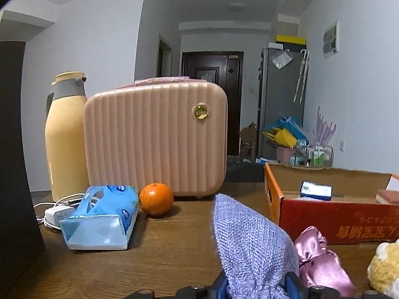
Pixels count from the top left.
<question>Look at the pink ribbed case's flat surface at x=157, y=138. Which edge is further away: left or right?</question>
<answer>The left edge</answer>
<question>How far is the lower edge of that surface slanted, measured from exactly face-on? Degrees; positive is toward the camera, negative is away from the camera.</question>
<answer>-7</answer>
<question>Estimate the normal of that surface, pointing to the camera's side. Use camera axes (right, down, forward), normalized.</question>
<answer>[-0.08, 0.16, -0.98]</answer>
